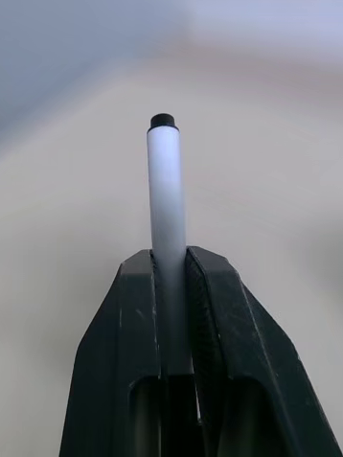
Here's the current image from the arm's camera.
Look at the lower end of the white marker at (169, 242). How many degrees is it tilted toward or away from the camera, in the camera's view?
toward by 21°
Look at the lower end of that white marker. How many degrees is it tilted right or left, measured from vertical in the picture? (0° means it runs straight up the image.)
right by 5°
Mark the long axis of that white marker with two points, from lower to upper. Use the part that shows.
(180, 373) and (158, 114)
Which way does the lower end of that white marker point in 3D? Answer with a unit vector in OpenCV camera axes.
[0.08, 0.93, -0.35]
